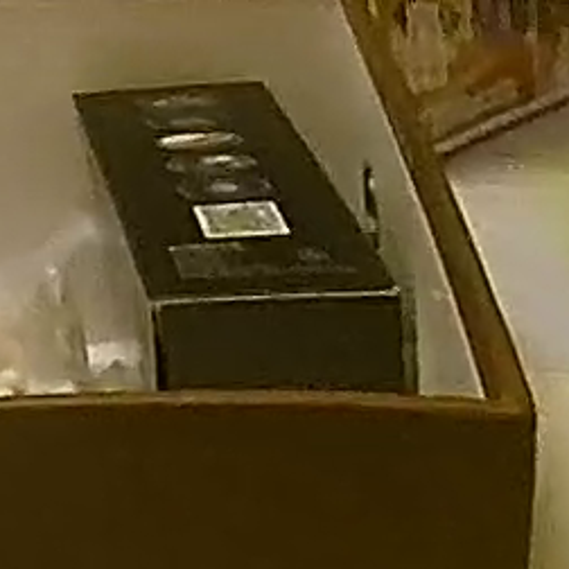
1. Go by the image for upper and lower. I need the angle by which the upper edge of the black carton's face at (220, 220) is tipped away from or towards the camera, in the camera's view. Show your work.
Normal (right, down, forward): [-0.07, -0.90, -0.44]
Result: 66 deg away from the camera
